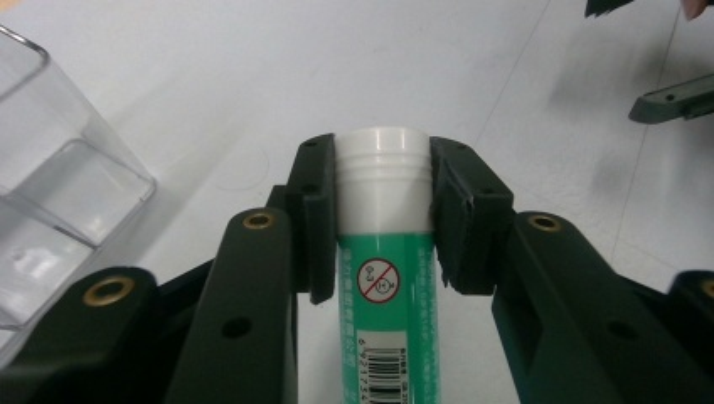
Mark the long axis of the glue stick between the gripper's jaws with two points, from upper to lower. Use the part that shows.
(381, 127) and (390, 403)

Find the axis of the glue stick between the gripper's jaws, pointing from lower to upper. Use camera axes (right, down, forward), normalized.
[-0.02, -0.98, 0.20]

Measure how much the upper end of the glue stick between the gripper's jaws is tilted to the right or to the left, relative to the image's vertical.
2 degrees left

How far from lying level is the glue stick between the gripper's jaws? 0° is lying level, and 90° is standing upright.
14 degrees

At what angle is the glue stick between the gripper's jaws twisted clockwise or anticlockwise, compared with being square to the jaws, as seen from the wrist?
1 degree anticlockwise

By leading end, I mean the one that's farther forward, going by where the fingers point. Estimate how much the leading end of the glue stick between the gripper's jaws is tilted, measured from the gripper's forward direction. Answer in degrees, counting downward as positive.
-61

